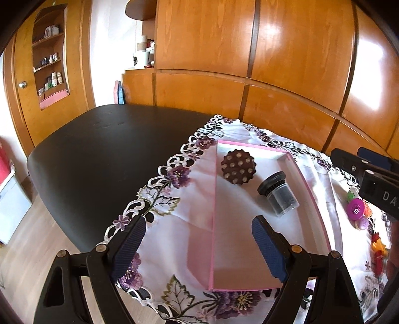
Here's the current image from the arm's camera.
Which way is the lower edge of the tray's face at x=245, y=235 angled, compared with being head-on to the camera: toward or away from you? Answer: Toward
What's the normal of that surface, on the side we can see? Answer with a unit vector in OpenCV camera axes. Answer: x=0.07, y=-0.78, z=-0.62
